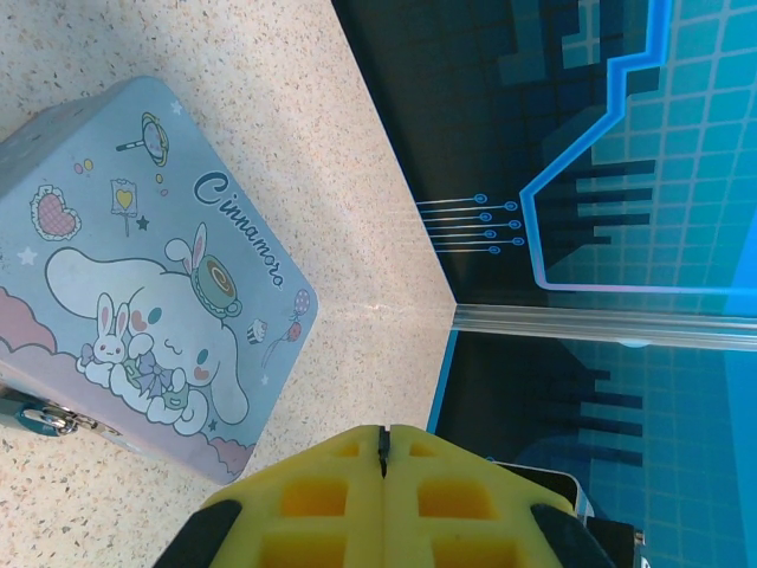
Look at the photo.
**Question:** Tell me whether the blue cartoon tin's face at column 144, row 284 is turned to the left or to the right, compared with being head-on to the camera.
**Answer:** Right.

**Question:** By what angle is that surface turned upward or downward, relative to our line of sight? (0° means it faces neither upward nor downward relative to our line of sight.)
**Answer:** Down by 2°.

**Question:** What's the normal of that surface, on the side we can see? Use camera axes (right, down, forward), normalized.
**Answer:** x=0.88, y=0.03, z=-0.46

